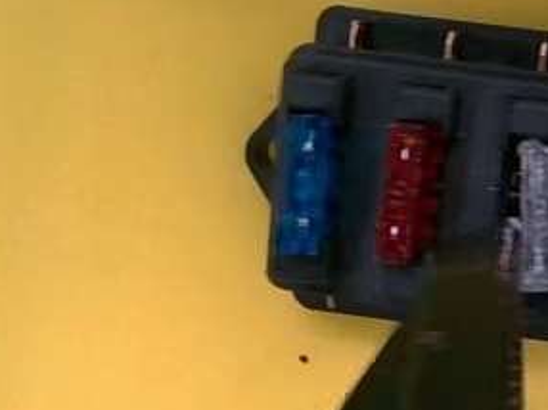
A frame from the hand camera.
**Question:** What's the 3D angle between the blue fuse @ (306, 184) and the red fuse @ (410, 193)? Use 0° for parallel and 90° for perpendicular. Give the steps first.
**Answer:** Ends: lower (301, 256); upper (311, 113)
Axis, upper to lower (right, down, forward): (-0.06, 1.00, 0.00)
Other ends: upper (419, 122); lower (401, 265)
Other axis, lower to upper: (0.09, -0.97, -0.21)
Result: 12 deg

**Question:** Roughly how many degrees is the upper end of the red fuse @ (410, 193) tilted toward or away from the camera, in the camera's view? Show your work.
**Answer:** Ends: upper (419, 122); lower (401, 265)
Axis, lower to upper (right, down, forward): (0.09, -0.97, -0.21)
Result: toward the camera by 10 deg

